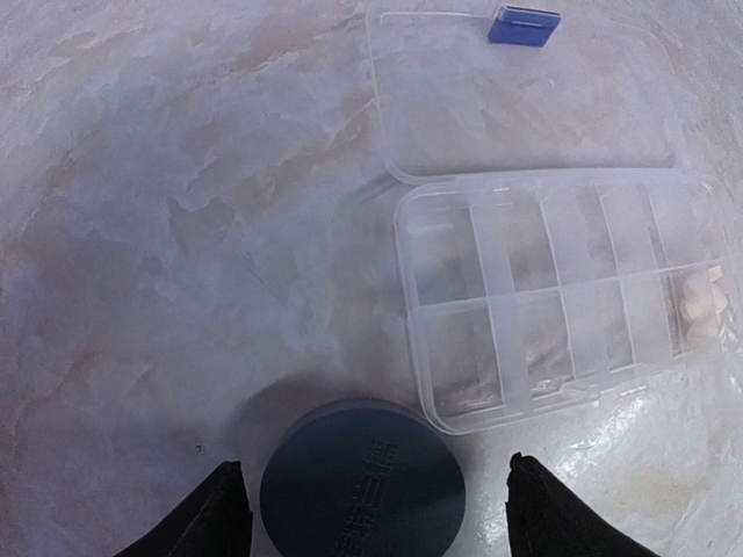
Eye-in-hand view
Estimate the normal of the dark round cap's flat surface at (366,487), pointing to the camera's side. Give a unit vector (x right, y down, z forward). x=0.04, y=-0.18, z=-0.98
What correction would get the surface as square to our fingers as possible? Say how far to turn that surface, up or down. Turn it 36 degrees down
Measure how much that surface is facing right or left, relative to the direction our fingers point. 3 degrees right
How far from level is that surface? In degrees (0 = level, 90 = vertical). 1 degree
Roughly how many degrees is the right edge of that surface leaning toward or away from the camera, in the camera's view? 1 degree away
